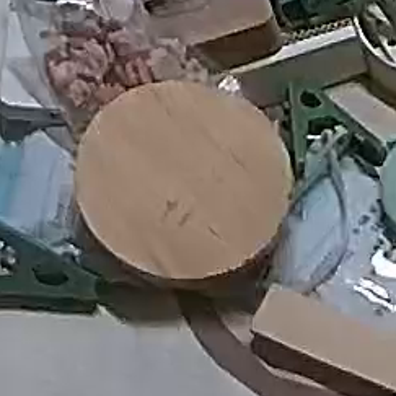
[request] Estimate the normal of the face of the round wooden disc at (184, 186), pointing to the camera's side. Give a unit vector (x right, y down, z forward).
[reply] (-0.02, -0.26, -0.96)
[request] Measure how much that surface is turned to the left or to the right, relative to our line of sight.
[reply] 2 deg to the left
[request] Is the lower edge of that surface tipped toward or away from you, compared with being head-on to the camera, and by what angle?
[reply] 16 deg toward me
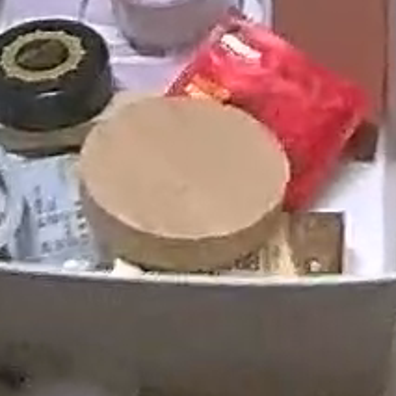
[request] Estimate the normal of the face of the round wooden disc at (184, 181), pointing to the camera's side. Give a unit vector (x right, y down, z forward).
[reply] (0.08, -0.66, -0.75)
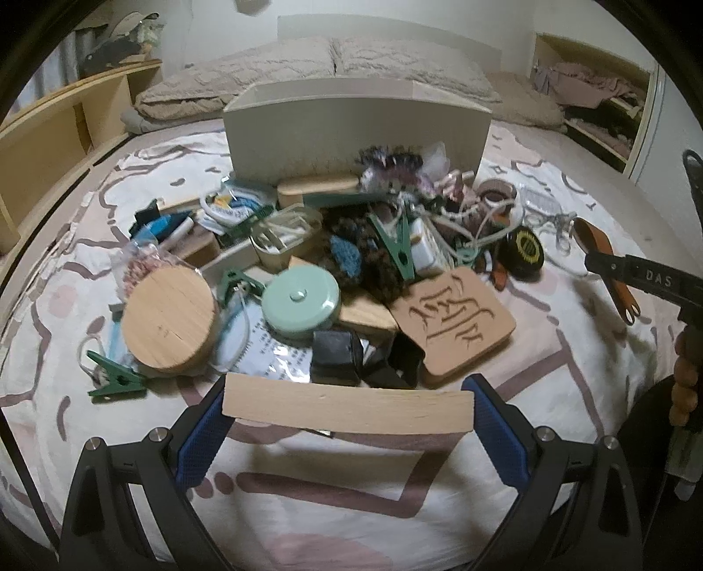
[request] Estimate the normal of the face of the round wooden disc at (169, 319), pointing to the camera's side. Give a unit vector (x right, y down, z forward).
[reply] (0.22, -0.47, -0.86)
